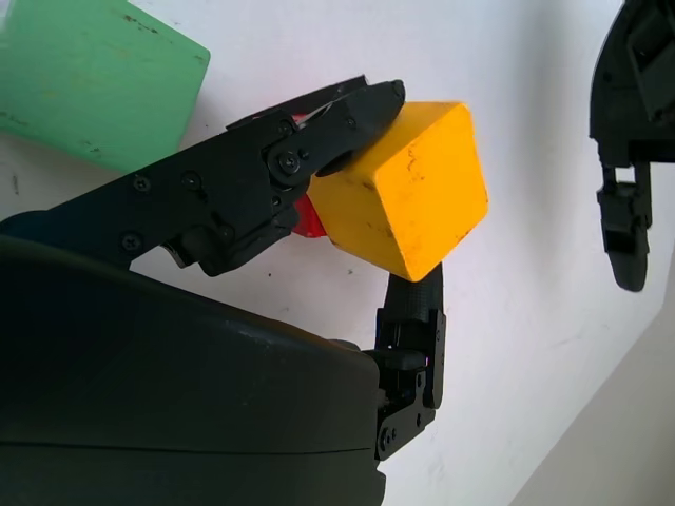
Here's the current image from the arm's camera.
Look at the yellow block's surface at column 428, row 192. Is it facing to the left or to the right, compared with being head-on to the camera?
Right
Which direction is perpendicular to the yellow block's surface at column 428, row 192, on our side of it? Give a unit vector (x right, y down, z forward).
(0.66, 0.15, -0.73)
